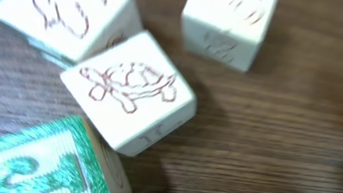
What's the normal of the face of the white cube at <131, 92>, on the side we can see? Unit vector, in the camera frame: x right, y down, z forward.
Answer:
x=-0.03, y=-0.25, z=-0.97
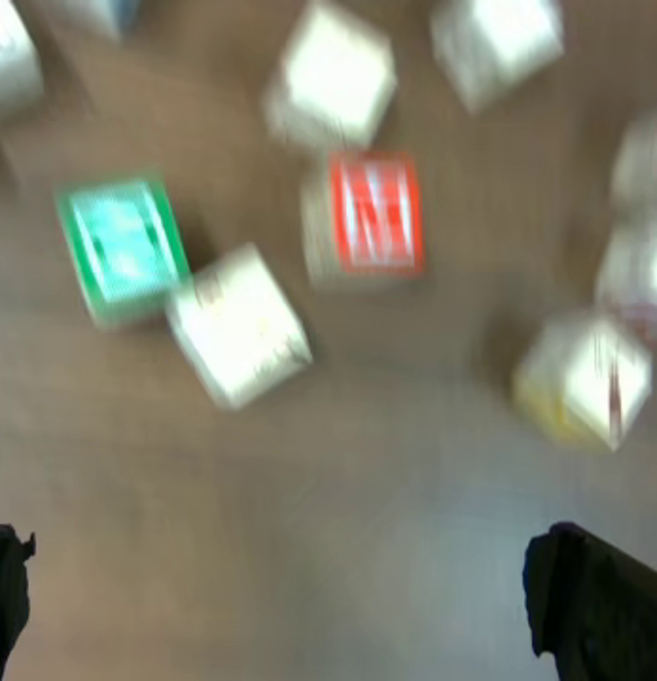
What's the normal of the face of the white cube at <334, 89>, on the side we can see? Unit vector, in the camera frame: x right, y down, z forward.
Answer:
x=0.29, y=-0.05, z=-0.96
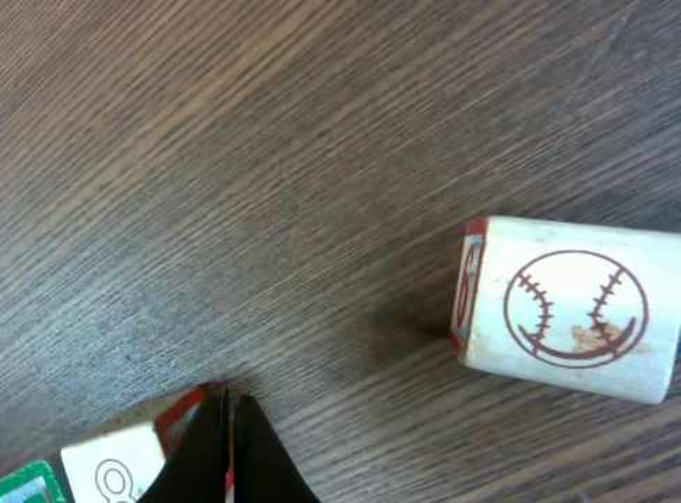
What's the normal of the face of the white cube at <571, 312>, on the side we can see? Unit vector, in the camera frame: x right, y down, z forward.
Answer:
x=-0.13, y=0.00, z=-0.99
